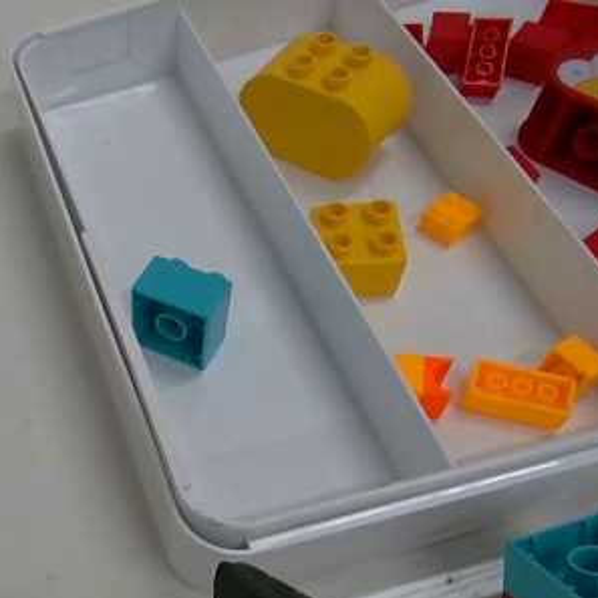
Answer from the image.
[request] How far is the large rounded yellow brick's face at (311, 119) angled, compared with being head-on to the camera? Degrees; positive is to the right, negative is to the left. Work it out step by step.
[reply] Normal (right, down, forward): x=-0.48, y=0.59, z=-0.66
Result: -31
